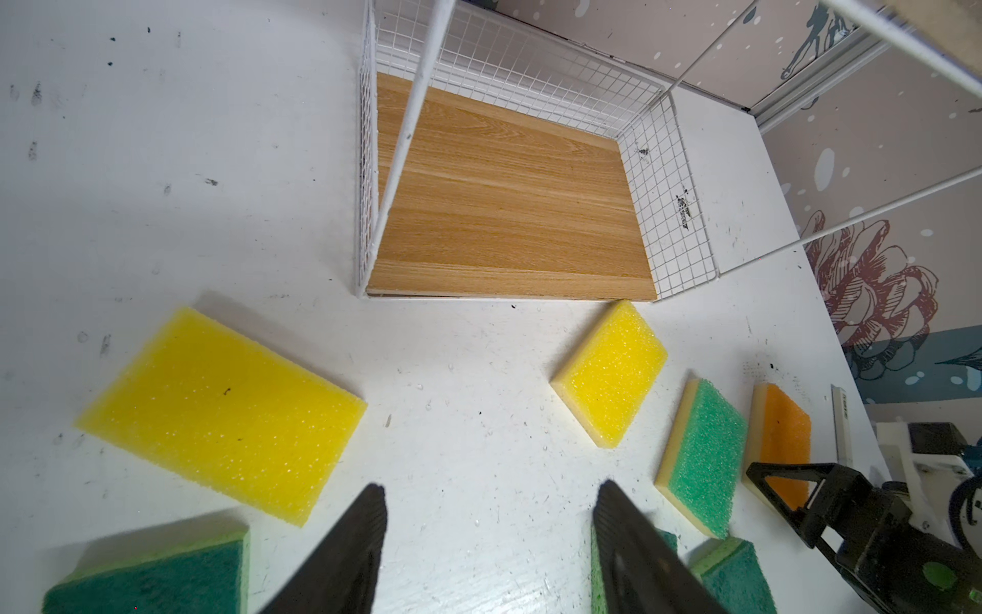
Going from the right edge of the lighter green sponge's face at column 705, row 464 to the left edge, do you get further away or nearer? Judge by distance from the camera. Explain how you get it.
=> Normal (right, down, forward): x=0.41, y=-0.29, z=-0.86
Result: nearer
